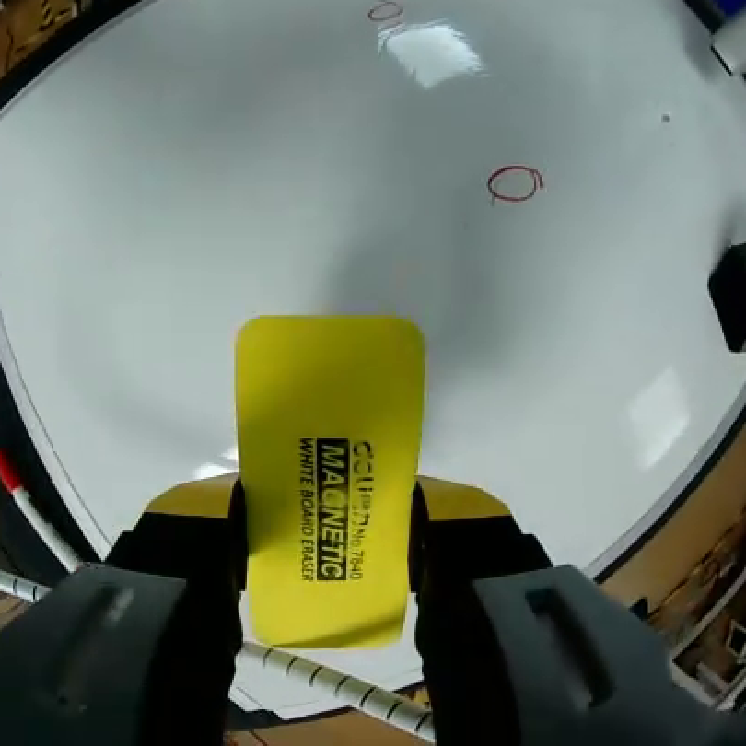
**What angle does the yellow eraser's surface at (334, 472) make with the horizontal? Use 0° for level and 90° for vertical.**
2 degrees

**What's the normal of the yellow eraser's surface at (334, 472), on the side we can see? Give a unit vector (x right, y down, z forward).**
(0.12, 0.07, -0.99)

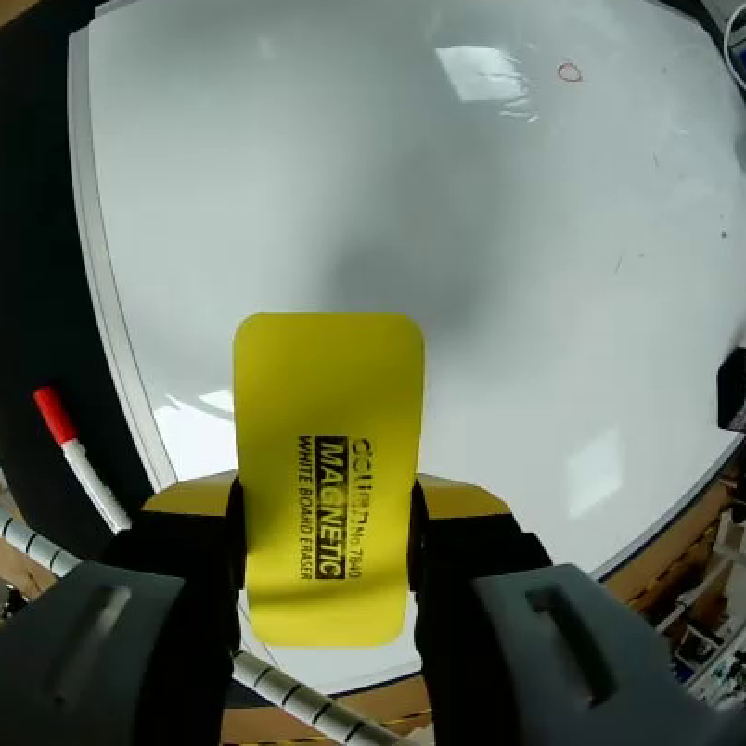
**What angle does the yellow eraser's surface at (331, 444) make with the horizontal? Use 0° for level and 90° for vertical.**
7 degrees

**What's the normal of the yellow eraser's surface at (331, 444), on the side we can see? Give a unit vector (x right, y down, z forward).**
(0.21, 0.01, -0.98)

